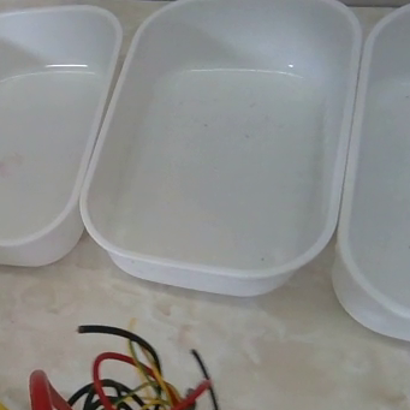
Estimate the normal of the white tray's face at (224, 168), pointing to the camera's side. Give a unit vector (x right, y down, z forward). (0.02, -0.53, -0.85)
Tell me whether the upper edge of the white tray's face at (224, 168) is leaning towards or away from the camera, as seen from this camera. Away
